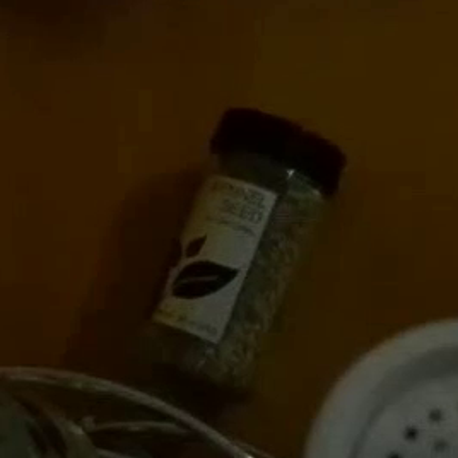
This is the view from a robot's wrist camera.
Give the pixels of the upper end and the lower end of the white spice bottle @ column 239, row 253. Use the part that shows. column 286, row 120 and column 193, row 383
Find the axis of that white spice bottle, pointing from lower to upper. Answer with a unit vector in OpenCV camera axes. [0.33, -0.93, 0.18]
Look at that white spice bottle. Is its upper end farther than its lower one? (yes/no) Yes.
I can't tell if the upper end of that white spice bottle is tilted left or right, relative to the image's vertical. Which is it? Right.
